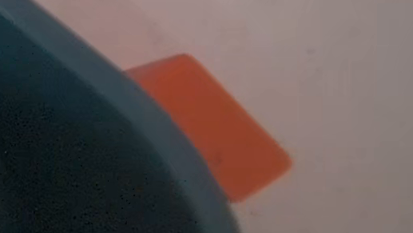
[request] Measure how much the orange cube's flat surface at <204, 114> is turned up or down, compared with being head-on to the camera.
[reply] up by 4 deg
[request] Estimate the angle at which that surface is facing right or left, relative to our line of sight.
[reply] right by 30 deg
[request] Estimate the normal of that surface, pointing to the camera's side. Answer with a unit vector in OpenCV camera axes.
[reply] x=0.50, y=-0.06, z=-0.86
